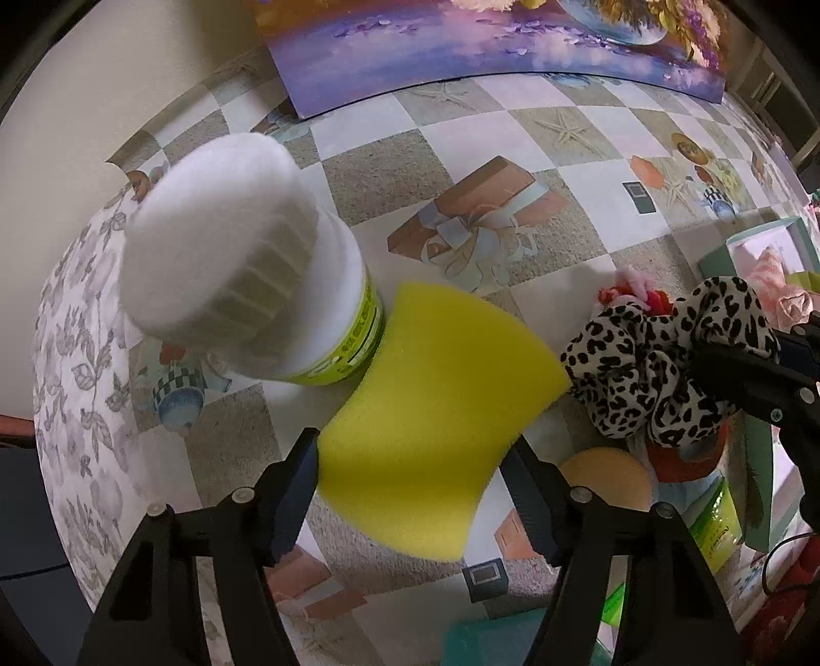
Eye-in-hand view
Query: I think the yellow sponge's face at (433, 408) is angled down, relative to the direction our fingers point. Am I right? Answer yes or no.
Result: no
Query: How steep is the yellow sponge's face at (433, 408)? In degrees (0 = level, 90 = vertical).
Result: 5 degrees
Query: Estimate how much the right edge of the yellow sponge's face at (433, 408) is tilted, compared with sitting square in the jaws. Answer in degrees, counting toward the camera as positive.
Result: 4
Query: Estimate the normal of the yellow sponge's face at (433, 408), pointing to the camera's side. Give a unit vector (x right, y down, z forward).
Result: x=-0.05, y=-0.30, z=-0.95
